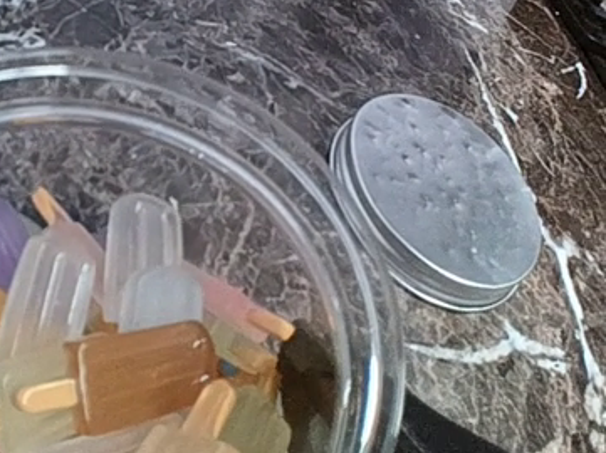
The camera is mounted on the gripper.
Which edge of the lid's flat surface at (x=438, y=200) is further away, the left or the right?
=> right
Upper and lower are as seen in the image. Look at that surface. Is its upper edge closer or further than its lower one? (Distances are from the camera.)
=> further
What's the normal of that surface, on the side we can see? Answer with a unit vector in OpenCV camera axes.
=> (0.43, -0.55, -0.72)
